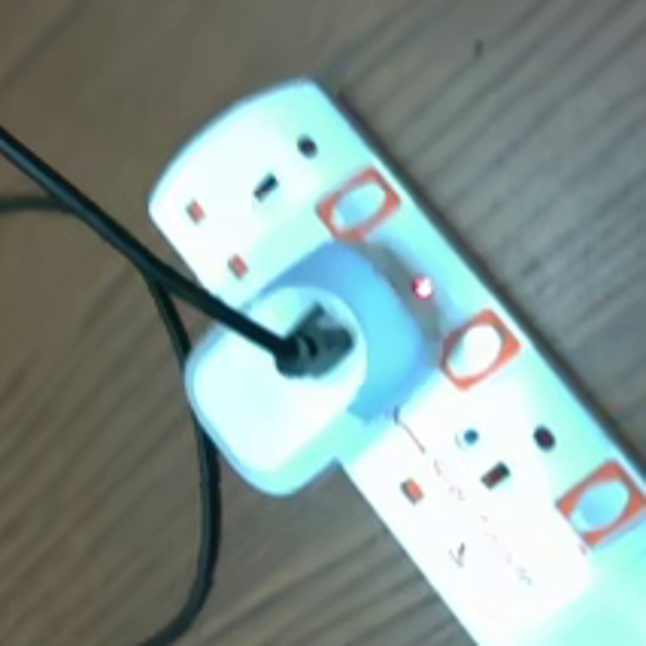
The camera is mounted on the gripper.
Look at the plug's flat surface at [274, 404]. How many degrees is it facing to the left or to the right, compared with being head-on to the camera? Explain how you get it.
Normal (right, down, forward): [-0.39, 0.00, -0.92]
Result: Left by 26°

